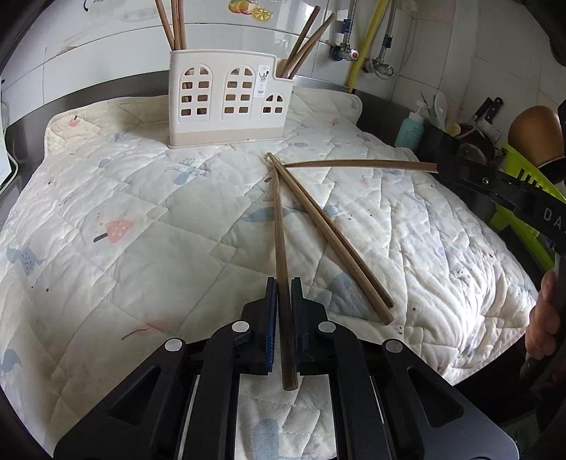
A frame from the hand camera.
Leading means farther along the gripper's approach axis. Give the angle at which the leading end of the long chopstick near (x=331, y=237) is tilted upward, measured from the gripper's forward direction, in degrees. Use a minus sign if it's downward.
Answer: 32
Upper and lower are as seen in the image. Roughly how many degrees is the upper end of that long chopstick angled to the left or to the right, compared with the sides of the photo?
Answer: left by 36°
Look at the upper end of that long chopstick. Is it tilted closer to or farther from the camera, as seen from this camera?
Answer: farther
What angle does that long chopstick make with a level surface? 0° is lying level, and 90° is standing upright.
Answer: 1°
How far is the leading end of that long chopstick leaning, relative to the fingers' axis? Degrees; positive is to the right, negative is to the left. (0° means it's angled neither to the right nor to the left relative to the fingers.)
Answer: -26
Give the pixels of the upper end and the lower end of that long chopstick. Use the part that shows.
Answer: (x=267, y=153) and (x=389, y=323)
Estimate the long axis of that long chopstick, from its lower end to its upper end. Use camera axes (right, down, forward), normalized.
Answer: x=-0.38, y=-0.68, z=0.62
